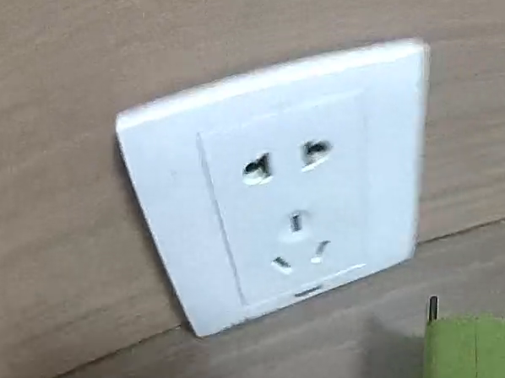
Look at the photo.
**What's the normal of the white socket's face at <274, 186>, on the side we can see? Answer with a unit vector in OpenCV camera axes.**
(0.25, 0.49, -0.84)

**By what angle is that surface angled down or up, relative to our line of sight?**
30° down

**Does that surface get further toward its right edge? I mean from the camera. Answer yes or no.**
yes

